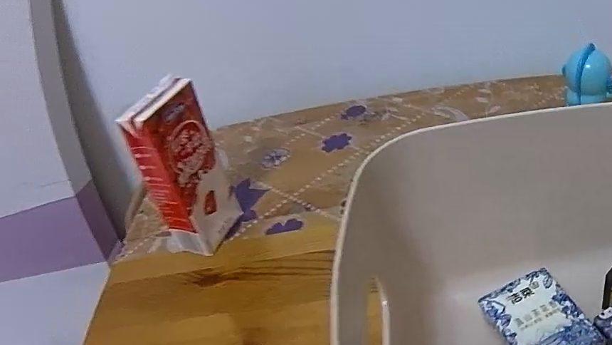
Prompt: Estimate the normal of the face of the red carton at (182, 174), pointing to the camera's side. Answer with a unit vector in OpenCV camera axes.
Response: (0.83, 0.08, -0.55)

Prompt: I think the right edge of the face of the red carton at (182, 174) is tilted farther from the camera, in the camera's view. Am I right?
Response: yes

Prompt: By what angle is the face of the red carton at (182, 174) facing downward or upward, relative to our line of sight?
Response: down by 6°

